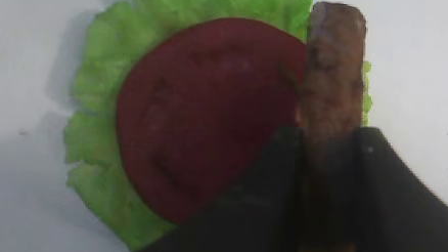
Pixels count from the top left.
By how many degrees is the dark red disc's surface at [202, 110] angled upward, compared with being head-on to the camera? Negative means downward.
-3
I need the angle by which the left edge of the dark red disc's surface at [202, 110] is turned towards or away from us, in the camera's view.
Towards by 6 degrees
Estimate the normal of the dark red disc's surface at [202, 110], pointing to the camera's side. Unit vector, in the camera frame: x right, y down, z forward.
x=0.14, y=0.08, z=-0.99
